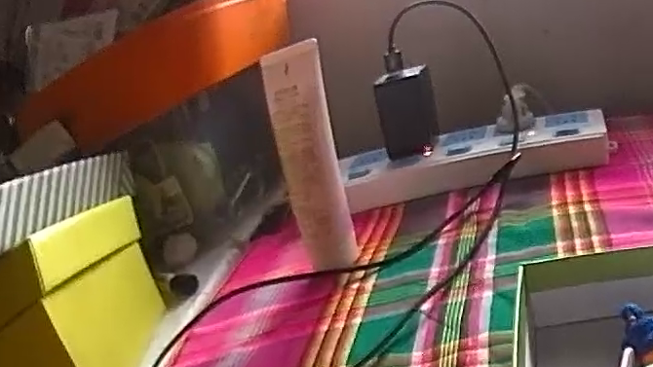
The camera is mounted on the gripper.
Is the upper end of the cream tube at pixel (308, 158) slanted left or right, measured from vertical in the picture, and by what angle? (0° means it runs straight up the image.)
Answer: 14° left
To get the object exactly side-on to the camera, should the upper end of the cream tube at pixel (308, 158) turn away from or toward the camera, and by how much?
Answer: turn it 8° away from the camera
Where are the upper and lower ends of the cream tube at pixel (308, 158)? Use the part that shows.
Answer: (285, 46) and (340, 269)
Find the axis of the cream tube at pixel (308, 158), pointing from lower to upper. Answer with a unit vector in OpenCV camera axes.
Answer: [-0.31, -0.93, -0.18]
